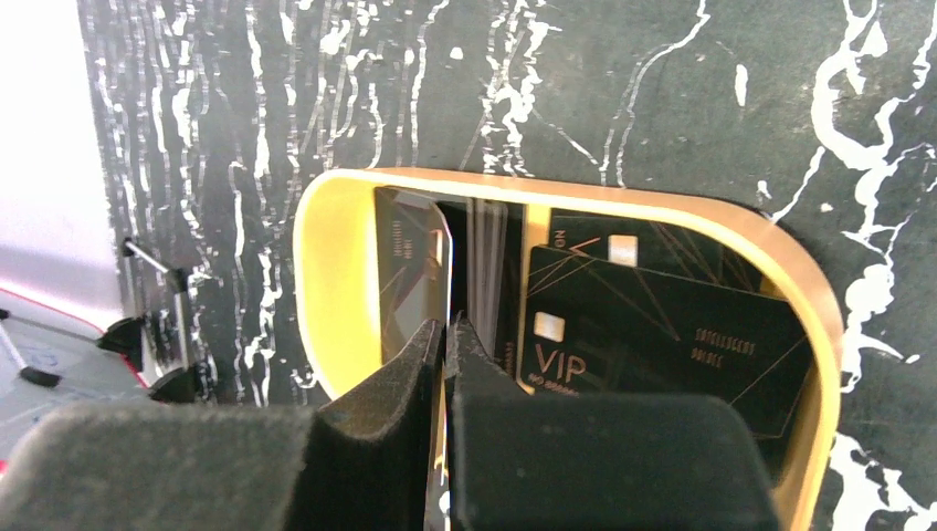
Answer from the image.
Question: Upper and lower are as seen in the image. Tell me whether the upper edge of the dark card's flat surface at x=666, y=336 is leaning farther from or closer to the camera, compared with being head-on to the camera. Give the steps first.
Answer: Normal (right, down, forward): x=-0.64, y=0.15, z=-0.75
Result: Closer to the camera.

